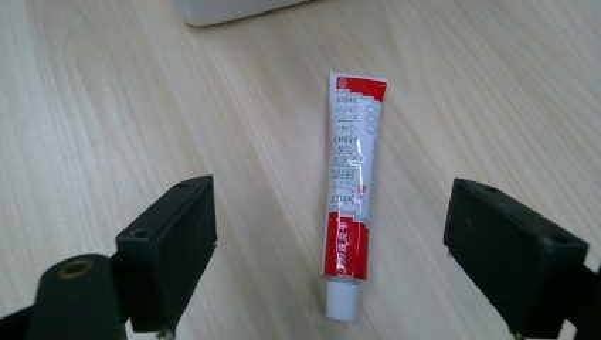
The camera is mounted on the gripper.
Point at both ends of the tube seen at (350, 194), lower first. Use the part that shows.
(339, 319) and (361, 74)
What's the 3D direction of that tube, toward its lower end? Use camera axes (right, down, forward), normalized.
x=-0.14, y=0.93, z=-0.34
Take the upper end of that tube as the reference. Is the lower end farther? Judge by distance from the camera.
no
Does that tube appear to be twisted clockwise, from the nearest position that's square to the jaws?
yes
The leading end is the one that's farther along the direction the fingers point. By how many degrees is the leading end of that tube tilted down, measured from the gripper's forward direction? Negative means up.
-52
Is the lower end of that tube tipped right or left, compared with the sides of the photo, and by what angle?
5 deg left
